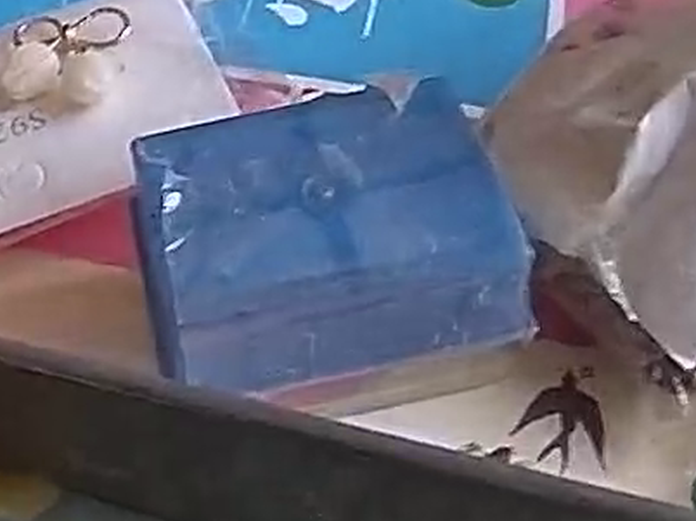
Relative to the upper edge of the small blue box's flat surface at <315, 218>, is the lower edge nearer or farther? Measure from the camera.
Nearer
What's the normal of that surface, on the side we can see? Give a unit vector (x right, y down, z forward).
[0.02, -0.57, -0.82]
